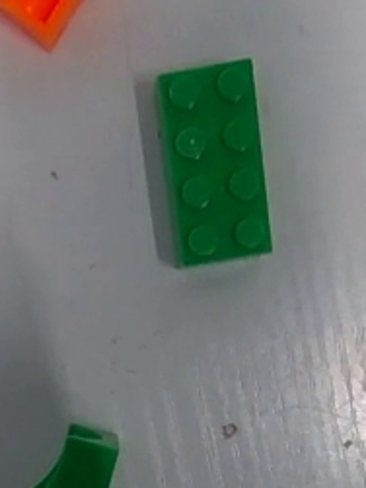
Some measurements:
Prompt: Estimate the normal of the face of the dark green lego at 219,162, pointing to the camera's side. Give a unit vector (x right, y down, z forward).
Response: [0.12, -0.10, -0.99]

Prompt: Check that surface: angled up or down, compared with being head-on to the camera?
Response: up

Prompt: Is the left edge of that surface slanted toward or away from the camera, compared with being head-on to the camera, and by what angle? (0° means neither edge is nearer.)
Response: toward by 9°

